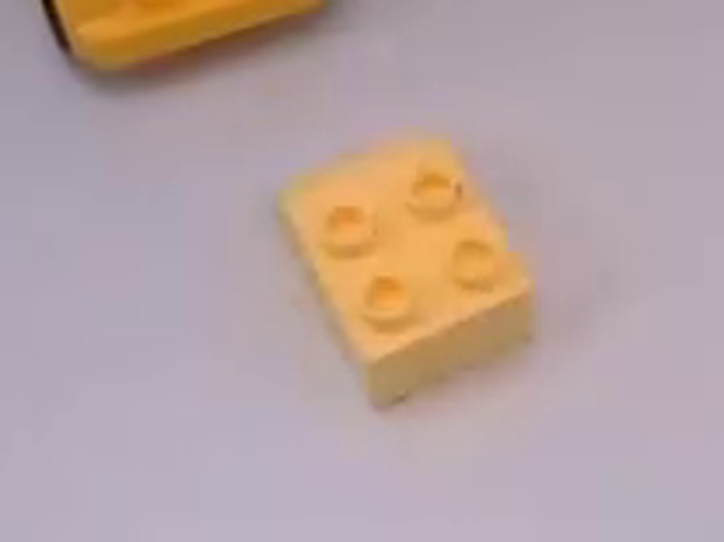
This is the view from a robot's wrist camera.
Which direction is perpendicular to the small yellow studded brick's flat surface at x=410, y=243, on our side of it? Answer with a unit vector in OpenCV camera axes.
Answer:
x=0.00, y=-0.45, z=-0.90
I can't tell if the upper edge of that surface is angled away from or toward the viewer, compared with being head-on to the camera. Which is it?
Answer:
away
